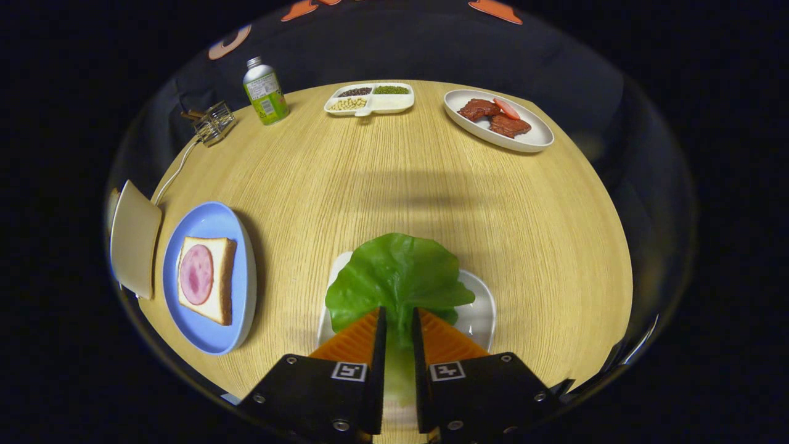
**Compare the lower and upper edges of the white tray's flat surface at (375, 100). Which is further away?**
upper

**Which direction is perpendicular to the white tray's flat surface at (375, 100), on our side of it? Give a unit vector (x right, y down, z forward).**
x=-0.05, y=-0.45, z=-0.89

